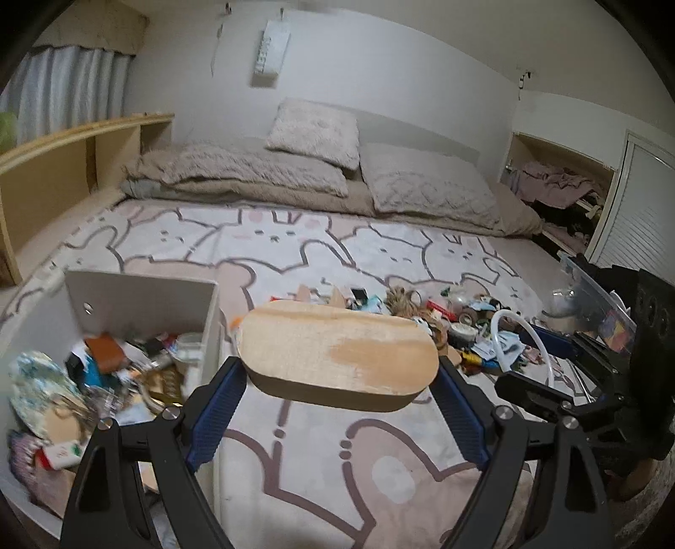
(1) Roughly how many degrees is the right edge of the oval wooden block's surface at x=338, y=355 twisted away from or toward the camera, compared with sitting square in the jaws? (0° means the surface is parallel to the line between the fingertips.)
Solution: 5 degrees away from the camera
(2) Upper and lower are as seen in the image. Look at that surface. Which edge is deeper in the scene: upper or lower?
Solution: The upper edge
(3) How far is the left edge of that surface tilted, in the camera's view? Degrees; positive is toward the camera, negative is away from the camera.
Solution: 7
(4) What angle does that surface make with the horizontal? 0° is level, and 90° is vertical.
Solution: 17 degrees
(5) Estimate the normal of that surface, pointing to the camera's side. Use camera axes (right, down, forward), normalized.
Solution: x=0.10, y=-0.66, z=-0.75
